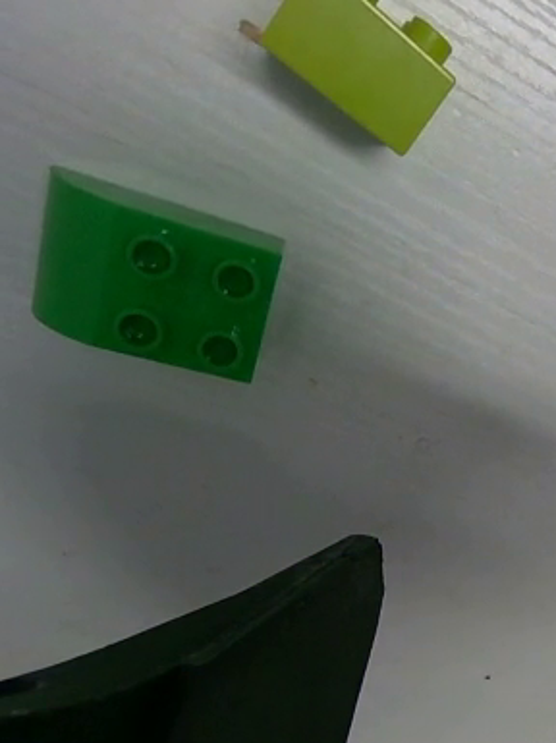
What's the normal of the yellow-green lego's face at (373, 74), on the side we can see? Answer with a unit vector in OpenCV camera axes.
[-0.03, 0.36, -0.93]
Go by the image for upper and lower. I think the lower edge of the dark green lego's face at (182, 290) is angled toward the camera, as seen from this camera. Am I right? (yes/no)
No.
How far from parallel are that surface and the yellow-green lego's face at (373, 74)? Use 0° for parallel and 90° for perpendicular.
4 degrees.
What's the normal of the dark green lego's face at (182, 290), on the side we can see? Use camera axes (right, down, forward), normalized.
[-0.02, 0.31, -0.95]
